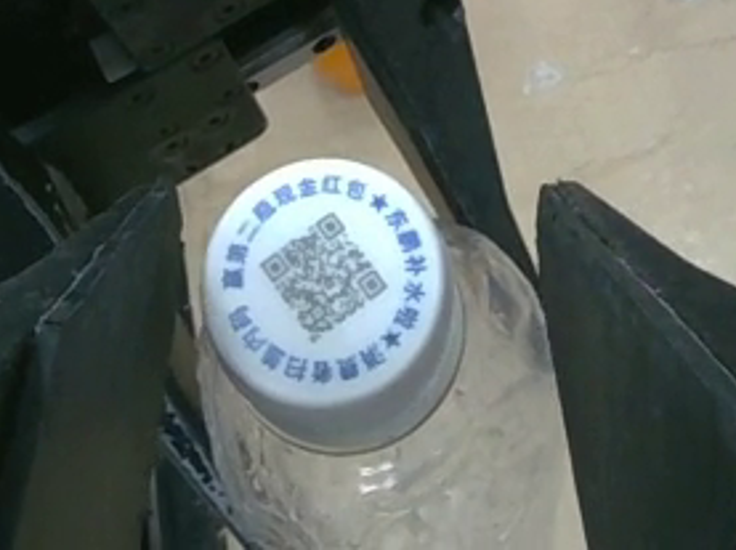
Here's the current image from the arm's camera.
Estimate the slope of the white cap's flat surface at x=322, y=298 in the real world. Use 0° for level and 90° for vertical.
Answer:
21 deg
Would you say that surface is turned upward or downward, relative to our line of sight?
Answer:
Upward
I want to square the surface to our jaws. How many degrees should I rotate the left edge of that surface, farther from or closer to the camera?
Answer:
Turn it 4 deg closer to the camera
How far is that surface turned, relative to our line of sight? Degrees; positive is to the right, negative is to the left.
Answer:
-6
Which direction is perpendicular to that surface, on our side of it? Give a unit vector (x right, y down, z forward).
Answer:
(-0.07, -0.16, -0.98)
